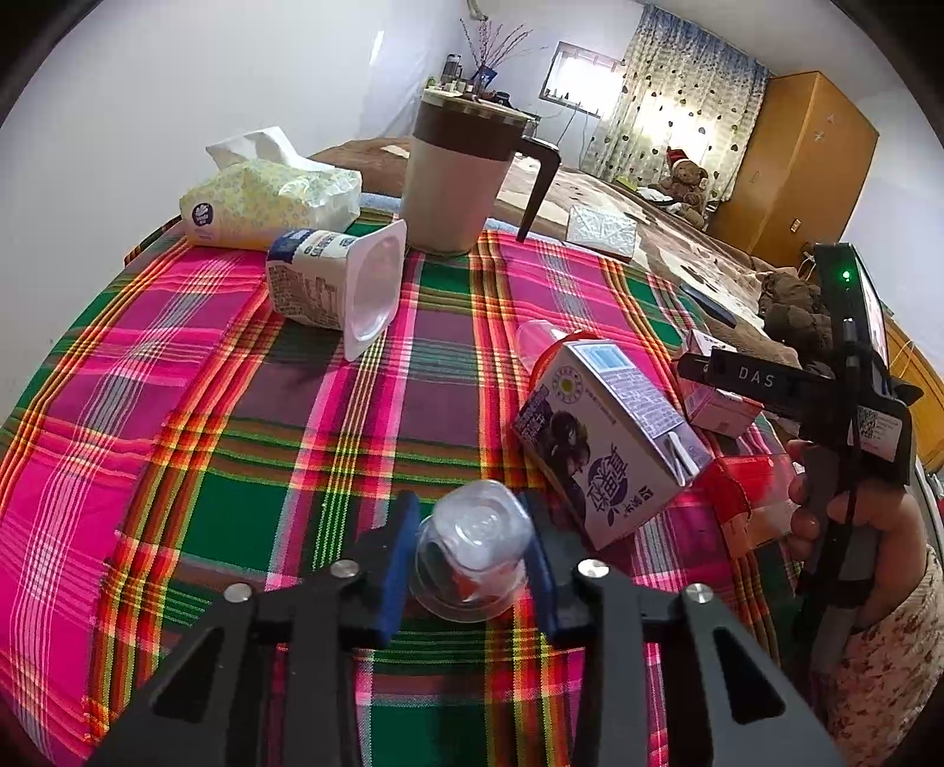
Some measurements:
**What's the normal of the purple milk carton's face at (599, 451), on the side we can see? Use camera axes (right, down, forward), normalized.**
(-0.81, 0.11, -0.58)

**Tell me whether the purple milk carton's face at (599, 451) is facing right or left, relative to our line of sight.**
Left.

